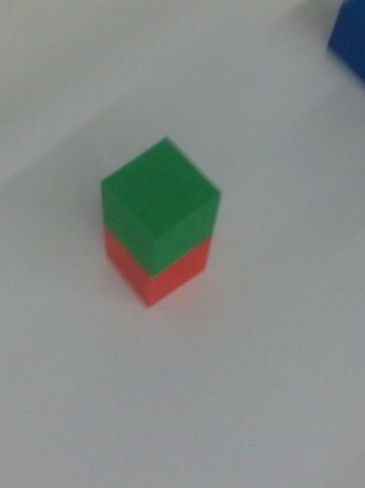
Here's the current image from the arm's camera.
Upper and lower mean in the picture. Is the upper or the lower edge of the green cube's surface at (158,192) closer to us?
the lower edge
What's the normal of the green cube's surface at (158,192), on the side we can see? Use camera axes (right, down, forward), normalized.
x=0.07, y=-0.34, z=-0.94
